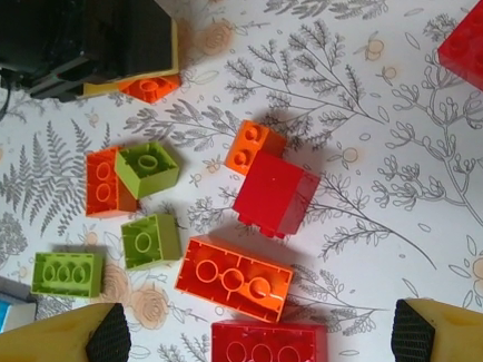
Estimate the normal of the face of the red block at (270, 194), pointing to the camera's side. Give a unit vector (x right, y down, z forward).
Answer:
(-0.47, -0.15, -0.87)
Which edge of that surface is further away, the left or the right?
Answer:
left
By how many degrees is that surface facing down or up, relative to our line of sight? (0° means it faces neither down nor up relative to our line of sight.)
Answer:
up by 8°
